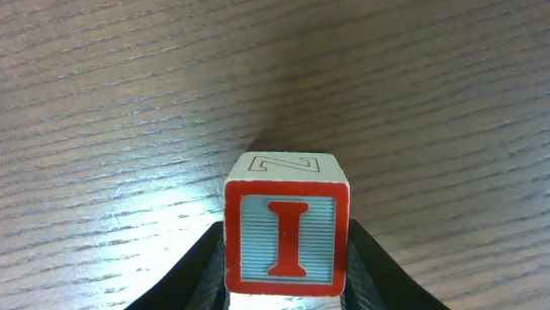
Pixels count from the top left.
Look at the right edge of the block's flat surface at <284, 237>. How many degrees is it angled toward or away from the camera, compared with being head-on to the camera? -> toward by 1°
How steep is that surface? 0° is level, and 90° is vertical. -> 3°
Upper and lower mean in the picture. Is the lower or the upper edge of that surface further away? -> lower
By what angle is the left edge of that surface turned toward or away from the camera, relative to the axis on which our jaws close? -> away by 1°
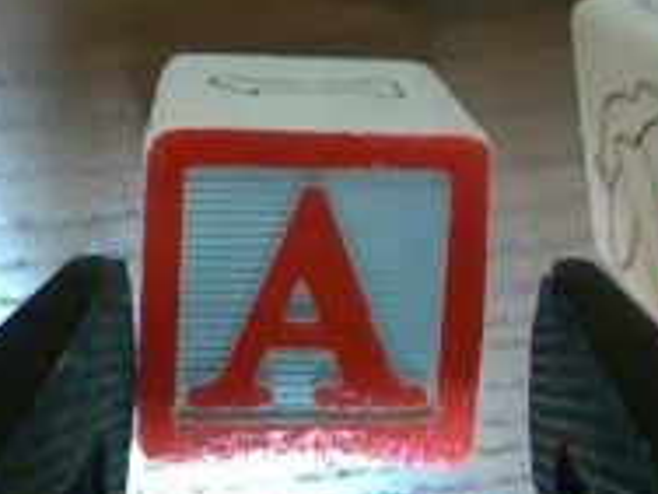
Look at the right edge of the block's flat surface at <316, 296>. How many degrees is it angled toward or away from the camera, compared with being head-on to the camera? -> away by 6°
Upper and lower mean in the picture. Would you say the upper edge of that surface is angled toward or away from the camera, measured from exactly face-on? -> toward
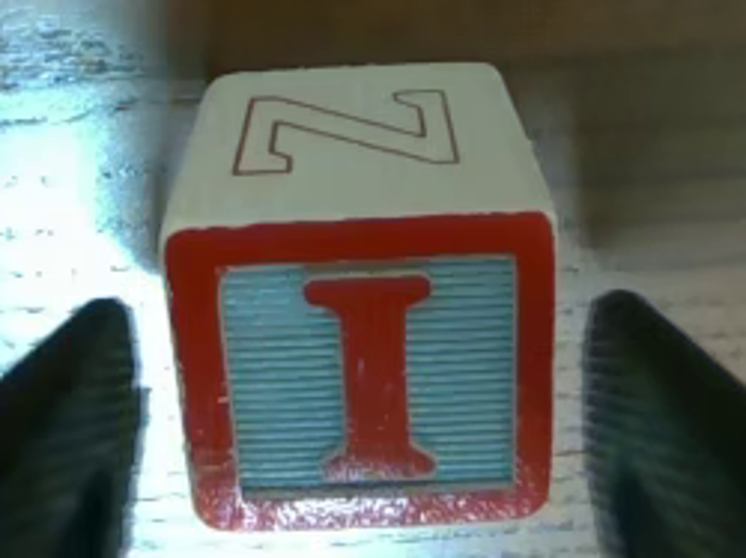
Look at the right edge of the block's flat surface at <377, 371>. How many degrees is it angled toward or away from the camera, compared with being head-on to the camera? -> away by 3°
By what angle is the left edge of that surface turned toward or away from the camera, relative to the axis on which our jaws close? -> toward by 1°
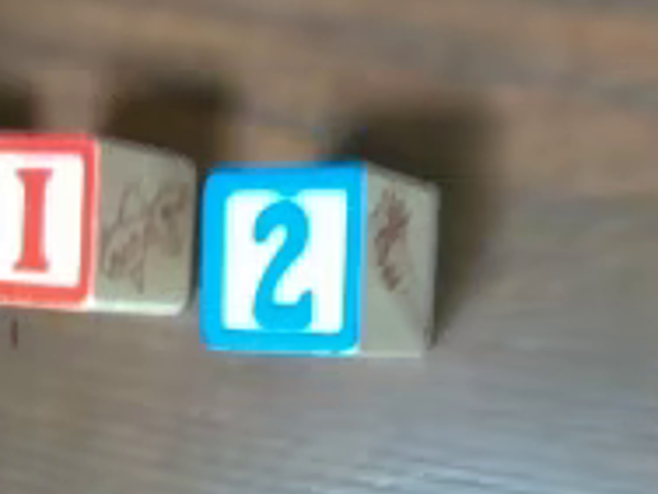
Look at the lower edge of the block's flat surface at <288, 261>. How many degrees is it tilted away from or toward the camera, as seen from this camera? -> toward by 4°
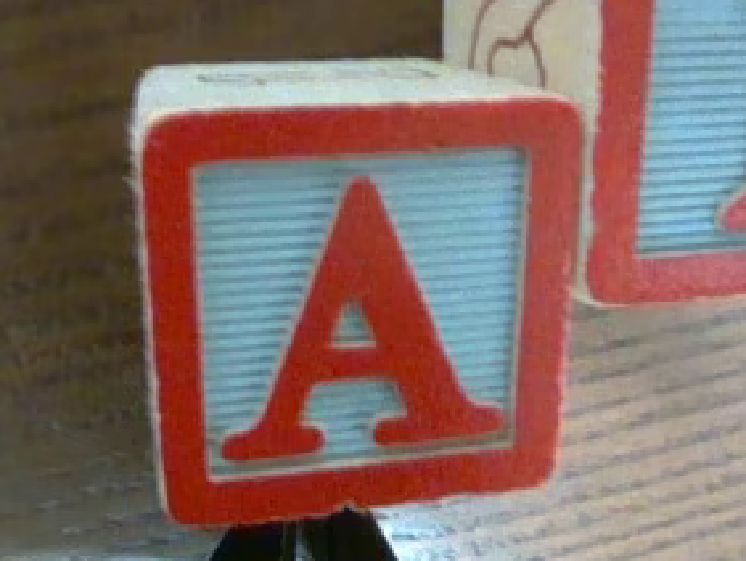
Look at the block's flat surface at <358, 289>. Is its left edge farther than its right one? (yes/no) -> no
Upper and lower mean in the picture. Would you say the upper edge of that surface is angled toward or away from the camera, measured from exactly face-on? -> toward
